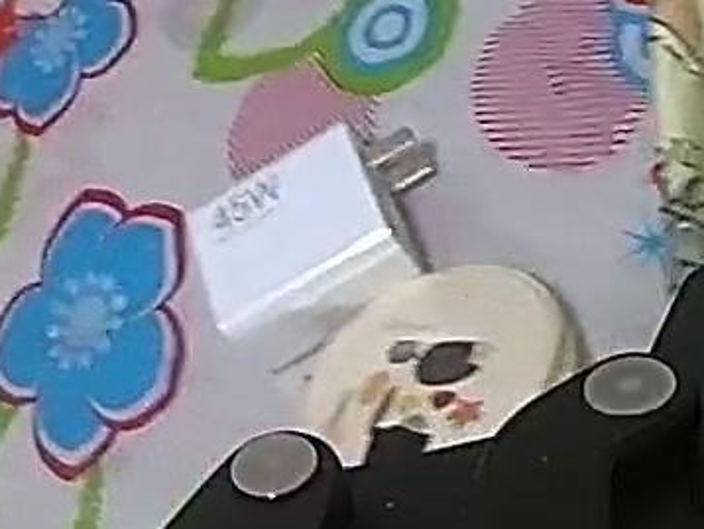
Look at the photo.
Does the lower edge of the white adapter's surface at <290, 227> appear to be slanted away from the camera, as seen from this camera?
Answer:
no
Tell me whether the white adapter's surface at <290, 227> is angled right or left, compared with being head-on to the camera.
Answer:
left
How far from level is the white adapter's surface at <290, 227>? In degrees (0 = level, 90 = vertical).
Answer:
3 degrees
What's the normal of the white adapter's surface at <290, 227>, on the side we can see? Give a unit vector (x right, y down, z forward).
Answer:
(-0.44, -0.43, -0.78)
